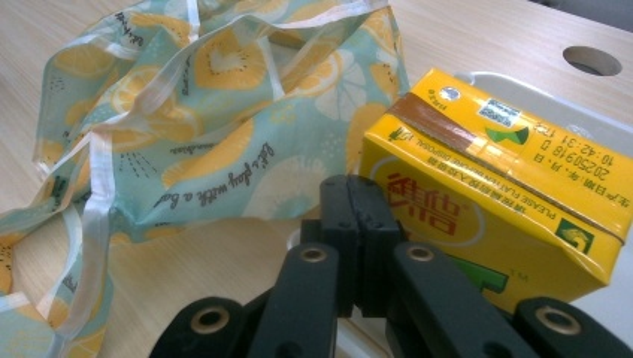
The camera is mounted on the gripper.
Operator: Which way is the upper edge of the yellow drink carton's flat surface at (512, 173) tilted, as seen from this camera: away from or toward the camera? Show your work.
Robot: Normal (right, down, forward): [-0.04, -0.49, -0.87]
Result: away
